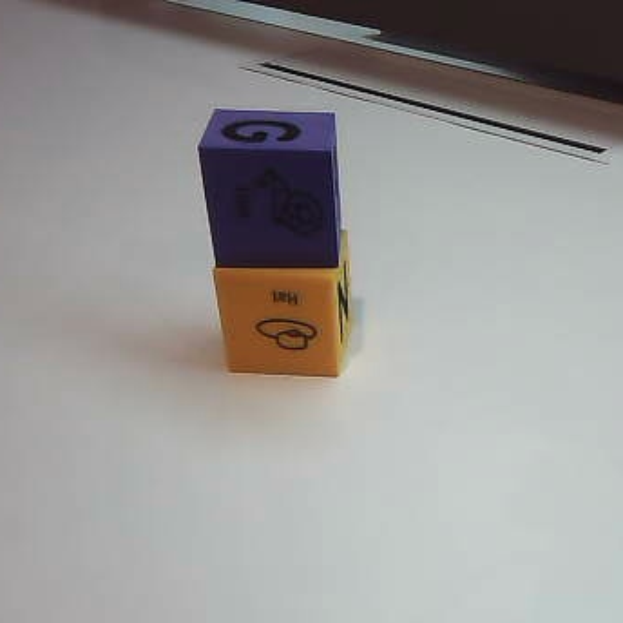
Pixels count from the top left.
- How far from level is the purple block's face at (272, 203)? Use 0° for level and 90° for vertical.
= 90°.
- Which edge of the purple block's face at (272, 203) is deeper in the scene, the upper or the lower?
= Lower.
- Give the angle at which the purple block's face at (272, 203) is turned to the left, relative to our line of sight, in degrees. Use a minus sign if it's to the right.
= 5
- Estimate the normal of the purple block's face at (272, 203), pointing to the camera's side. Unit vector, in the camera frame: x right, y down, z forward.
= (-0.04, 0.48, -0.88)
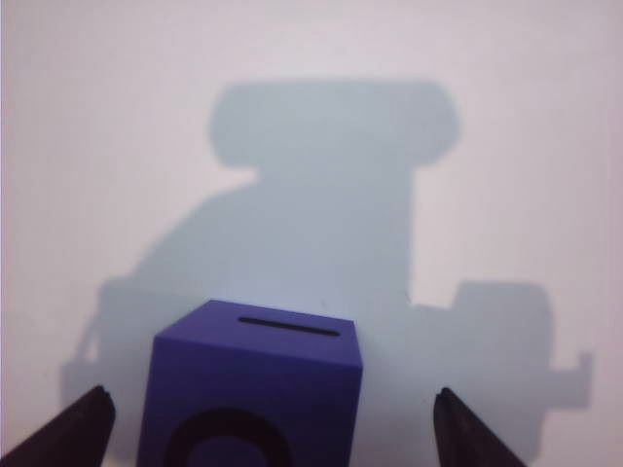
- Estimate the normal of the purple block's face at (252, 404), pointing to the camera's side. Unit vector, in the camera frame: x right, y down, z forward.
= (-0.03, -0.01, -1.00)
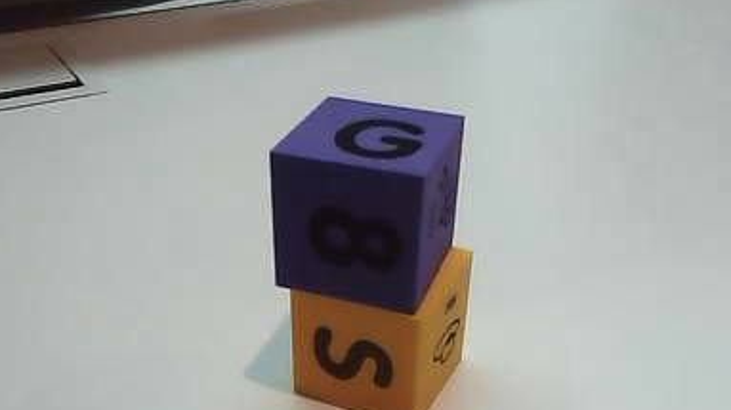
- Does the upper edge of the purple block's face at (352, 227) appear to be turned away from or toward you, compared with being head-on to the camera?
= Toward.
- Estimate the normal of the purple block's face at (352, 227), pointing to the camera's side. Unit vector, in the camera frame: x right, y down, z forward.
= (-0.32, 0.42, -0.85)
